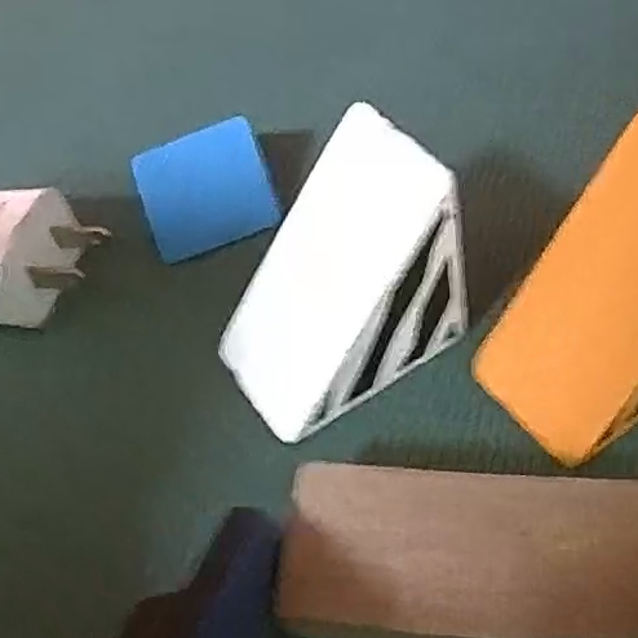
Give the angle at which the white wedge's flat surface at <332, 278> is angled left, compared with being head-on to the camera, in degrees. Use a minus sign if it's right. 43
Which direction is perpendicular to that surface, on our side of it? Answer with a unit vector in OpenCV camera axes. [-0.69, -0.05, -0.72]
